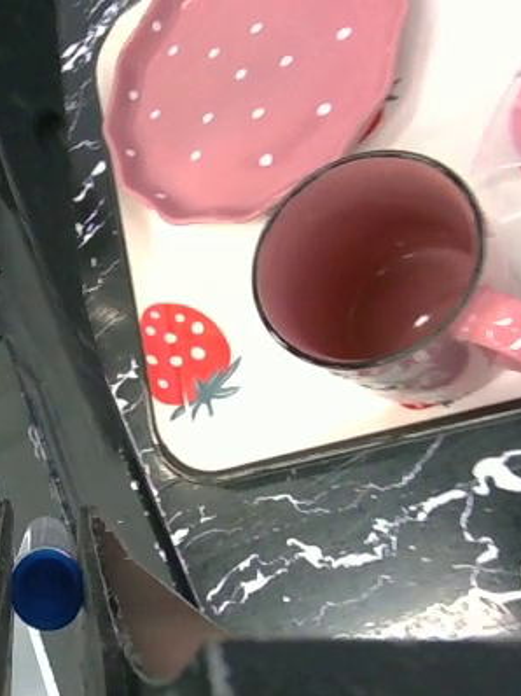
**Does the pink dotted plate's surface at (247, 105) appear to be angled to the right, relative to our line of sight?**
no

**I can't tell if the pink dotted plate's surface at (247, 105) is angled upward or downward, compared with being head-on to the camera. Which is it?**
upward

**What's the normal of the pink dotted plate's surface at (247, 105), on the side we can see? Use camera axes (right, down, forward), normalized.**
x=-0.40, y=-0.20, z=-0.89

